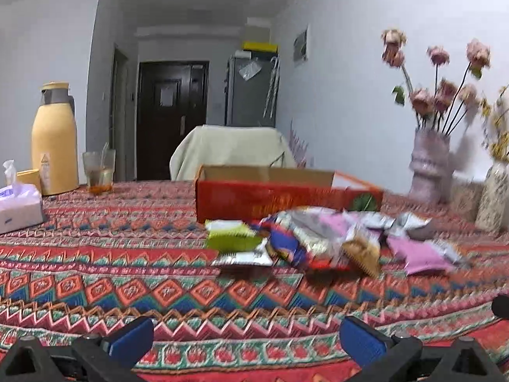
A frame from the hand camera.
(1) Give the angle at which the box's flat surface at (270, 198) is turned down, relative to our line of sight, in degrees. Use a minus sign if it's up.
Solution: 16
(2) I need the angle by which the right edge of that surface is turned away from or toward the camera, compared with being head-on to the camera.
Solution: away by 11 deg
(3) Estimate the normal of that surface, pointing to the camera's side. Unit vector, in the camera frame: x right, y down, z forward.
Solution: [0.14, 0.25, -0.96]
